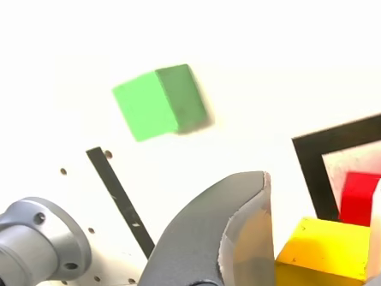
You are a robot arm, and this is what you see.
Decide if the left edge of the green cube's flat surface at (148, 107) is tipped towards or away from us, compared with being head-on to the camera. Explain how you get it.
Normal (right, down, forward): (-0.50, 0.29, -0.81)
Result: Away from us
